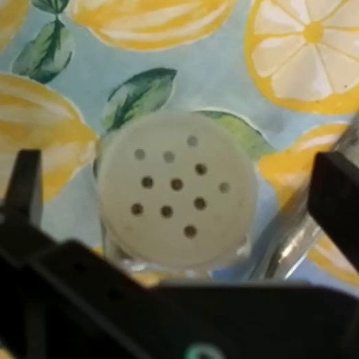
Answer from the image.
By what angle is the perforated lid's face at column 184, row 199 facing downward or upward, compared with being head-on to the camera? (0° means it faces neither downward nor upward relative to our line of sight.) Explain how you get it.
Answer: Normal (right, down, forward): (0.05, -0.15, -0.99)
Result: 6 deg up
